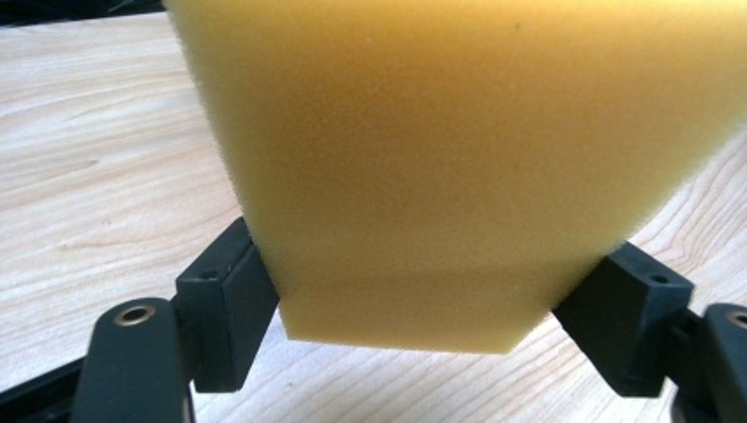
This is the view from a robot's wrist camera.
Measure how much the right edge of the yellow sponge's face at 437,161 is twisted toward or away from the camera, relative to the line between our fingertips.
3° toward
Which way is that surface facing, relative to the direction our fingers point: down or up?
down
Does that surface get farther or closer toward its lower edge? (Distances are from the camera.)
farther
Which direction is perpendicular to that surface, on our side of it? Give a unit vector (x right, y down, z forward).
x=-0.06, y=0.80, z=-0.60
